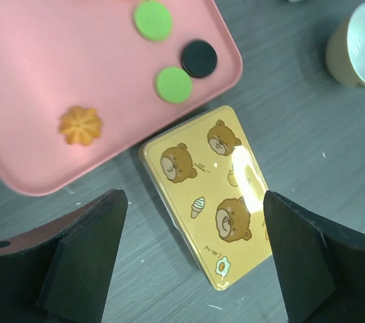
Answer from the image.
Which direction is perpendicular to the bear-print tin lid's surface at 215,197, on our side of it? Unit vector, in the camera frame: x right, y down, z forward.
x=0.29, y=0.02, z=-0.96

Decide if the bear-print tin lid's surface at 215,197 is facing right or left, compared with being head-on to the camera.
right

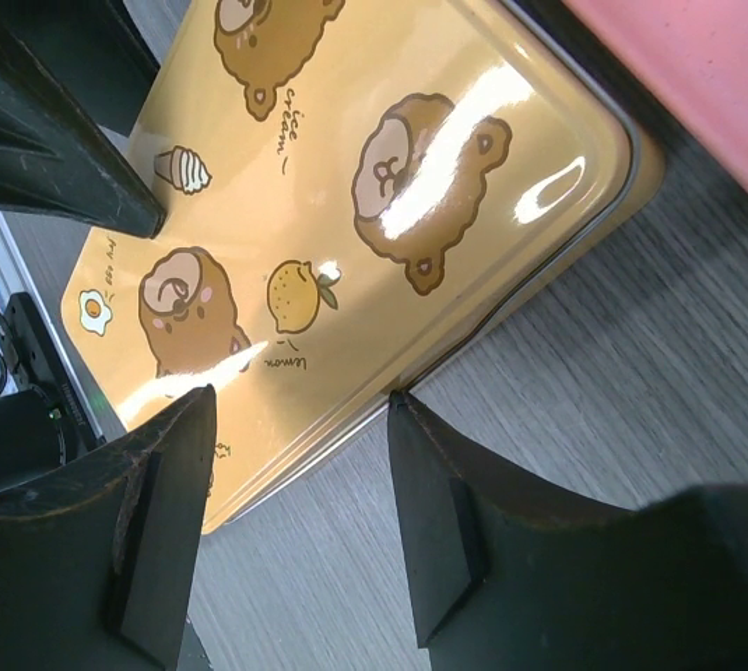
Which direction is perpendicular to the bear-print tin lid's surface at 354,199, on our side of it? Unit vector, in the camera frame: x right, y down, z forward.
x=-0.53, y=0.21, z=-0.82

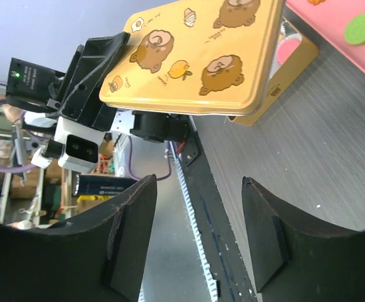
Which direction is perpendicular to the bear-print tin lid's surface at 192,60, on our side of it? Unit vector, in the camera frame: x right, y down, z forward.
x=-0.59, y=-0.25, z=-0.77

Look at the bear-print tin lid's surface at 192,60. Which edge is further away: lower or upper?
the upper edge

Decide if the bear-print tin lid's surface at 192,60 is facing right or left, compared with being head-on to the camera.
left

